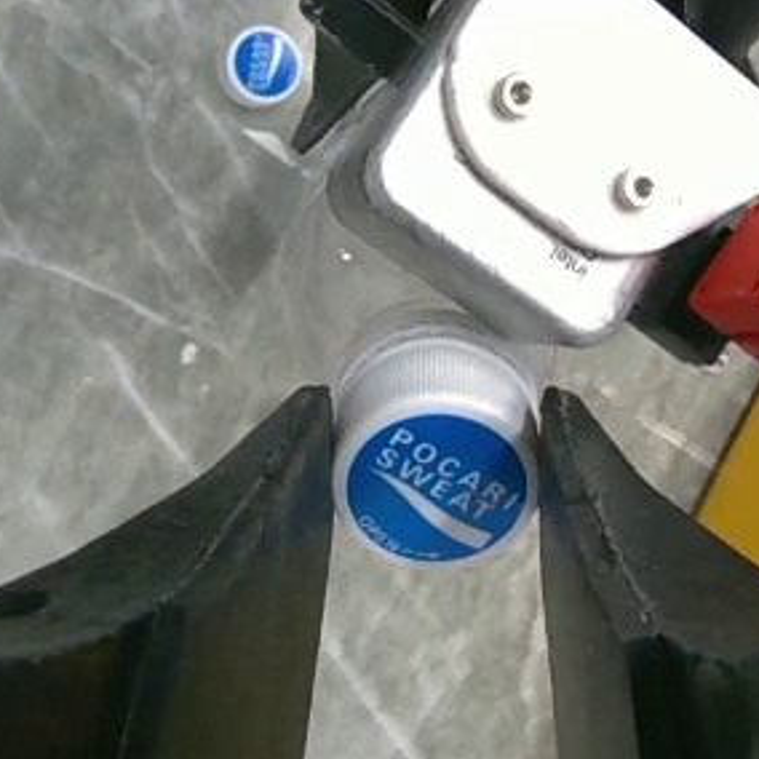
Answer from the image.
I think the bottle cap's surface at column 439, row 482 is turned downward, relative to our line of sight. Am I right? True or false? True
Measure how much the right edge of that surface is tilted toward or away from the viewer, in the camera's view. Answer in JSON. {"direction": "none", "degrees": 0}
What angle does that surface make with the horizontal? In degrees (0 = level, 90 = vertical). 29°
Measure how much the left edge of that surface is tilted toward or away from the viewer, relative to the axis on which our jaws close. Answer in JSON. {"direction": "toward", "degrees": 2}
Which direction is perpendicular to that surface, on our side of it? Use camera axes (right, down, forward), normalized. (-0.05, 0.49, -0.87)
